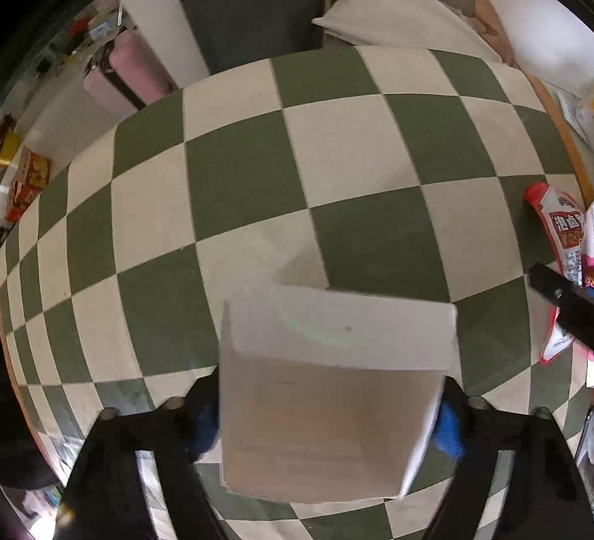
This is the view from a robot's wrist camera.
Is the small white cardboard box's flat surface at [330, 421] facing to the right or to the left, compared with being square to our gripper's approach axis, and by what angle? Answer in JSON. {"direction": "right", "degrees": 1}
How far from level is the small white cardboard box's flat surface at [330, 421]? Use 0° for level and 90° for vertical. 5 degrees
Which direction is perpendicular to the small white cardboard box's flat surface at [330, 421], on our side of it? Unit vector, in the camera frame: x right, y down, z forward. (-0.08, -0.13, -0.99)
